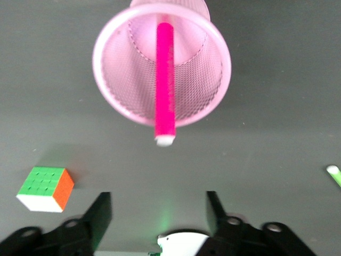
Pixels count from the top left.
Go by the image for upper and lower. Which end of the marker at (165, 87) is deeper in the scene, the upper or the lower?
The upper end

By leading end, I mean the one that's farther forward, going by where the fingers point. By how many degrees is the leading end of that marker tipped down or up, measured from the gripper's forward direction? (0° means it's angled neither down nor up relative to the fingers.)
72 deg up

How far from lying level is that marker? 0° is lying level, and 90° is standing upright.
57 deg

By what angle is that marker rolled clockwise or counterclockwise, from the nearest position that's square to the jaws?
1 deg clockwise

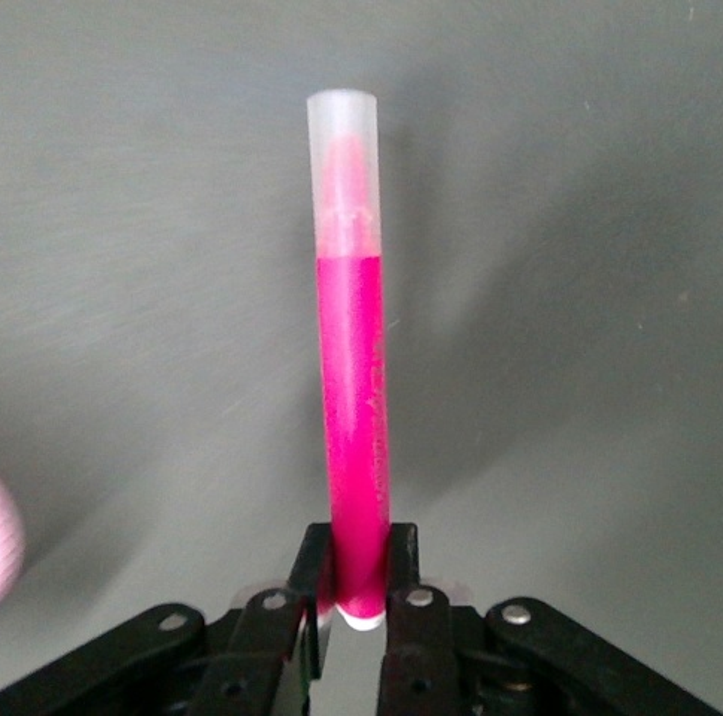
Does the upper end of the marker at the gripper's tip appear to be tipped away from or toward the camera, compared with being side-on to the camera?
Toward the camera

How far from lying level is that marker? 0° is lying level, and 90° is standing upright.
5 deg

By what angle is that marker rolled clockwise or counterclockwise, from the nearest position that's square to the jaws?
0 deg

